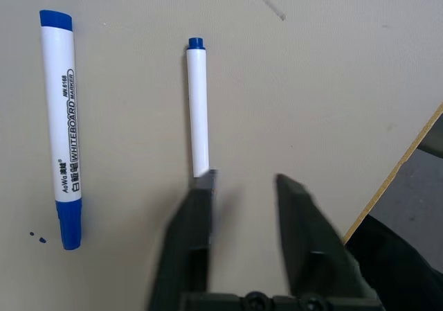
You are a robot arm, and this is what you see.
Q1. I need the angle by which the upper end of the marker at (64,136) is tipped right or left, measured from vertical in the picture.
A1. Left by 3°

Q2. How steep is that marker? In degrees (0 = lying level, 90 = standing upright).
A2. 1°

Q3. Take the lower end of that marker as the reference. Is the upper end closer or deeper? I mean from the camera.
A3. Closer

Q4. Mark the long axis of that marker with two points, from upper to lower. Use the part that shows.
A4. (56,11) and (71,249)

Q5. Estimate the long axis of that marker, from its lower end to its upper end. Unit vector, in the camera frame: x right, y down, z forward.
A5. [0.09, -0.97, -0.21]

